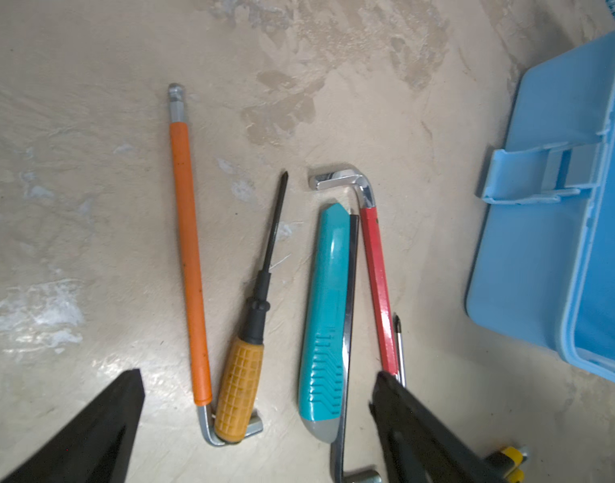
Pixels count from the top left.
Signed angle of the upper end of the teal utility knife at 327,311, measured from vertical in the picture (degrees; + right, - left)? 4
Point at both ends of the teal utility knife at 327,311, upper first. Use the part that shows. 335,203 and 317,440
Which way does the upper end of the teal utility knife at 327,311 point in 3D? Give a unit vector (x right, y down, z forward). x=0.09, y=-0.99, z=0.06
